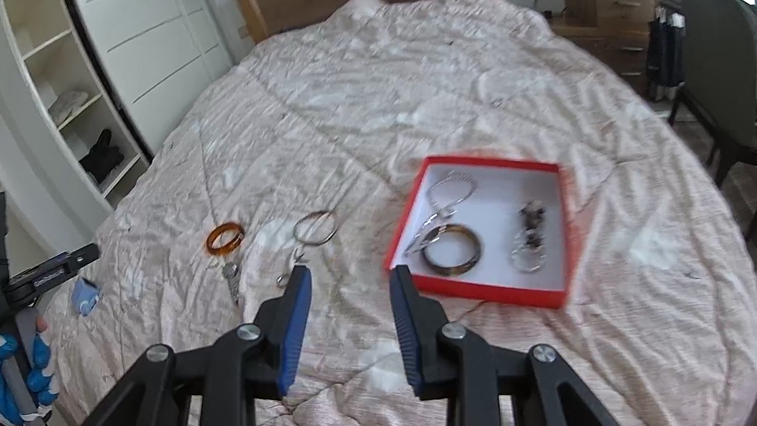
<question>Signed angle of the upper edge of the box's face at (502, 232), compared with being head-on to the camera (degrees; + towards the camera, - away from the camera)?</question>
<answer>-39</answer>
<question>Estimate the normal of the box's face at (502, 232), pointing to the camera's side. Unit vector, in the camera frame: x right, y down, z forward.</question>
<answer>(-0.23, -0.67, -0.70)</answer>
